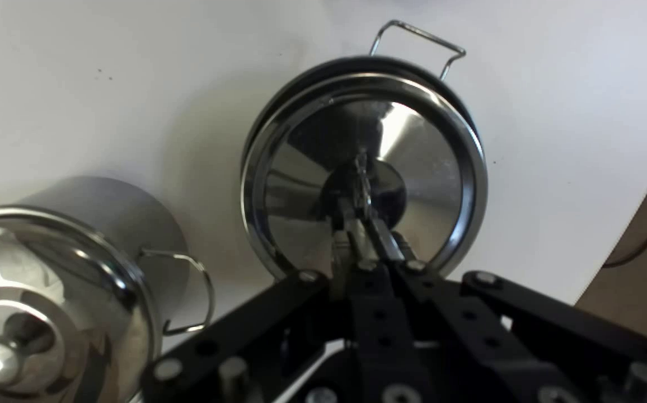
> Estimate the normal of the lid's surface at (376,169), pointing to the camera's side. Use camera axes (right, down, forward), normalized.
[0.05, 0.34, -0.94]
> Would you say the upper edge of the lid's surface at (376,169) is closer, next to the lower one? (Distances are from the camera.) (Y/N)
Y
